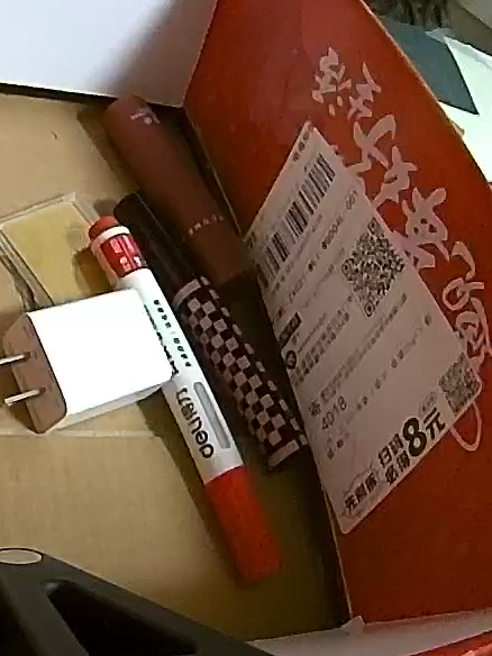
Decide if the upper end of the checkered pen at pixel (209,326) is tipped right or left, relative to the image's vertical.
Left
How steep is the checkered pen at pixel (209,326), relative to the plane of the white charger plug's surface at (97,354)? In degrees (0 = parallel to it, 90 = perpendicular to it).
10°
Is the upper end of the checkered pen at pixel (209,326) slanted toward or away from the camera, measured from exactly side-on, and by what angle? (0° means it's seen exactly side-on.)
Away by 17°
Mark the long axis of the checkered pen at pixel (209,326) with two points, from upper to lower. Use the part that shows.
(122,199) and (288,458)
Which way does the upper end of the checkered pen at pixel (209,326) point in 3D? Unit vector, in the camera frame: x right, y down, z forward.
[-0.56, -0.79, 0.26]
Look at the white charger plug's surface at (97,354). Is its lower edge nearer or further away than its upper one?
Nearer
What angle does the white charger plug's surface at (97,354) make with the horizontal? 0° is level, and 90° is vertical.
12°
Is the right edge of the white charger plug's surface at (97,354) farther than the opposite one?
Yep
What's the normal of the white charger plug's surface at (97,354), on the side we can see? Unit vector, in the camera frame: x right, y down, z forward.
[0.61, -0.43, -0.67]
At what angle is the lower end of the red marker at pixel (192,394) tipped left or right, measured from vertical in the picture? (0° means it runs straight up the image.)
Right by 23°
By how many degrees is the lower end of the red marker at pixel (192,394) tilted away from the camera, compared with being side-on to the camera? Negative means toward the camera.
-15
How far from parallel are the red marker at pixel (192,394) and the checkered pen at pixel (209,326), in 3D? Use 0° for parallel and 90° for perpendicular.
7°
